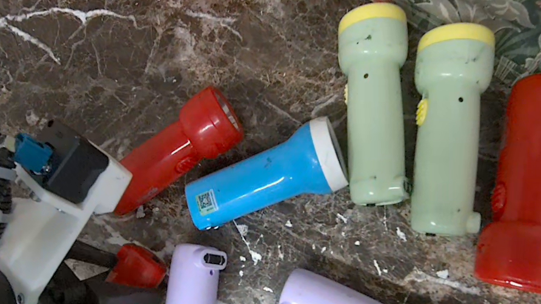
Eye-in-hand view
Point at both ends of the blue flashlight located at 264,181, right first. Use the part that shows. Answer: 340,149 and 189,212
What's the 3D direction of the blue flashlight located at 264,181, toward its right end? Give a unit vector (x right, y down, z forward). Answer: x=0.88, y=-0.36, z=-0.31
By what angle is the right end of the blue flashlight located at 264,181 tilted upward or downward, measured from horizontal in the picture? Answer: Upward by 23 deg.
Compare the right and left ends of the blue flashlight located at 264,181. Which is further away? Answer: The left end.
